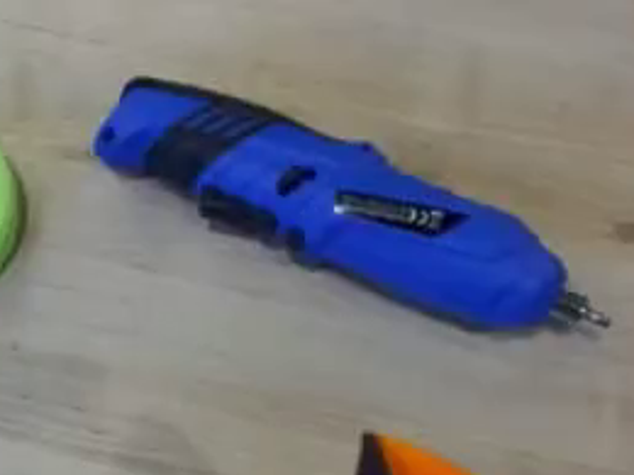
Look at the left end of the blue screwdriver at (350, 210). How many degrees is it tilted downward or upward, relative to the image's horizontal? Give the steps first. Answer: Ends: left (110, 100); right (606, 328)
Result: Up by 25 deg
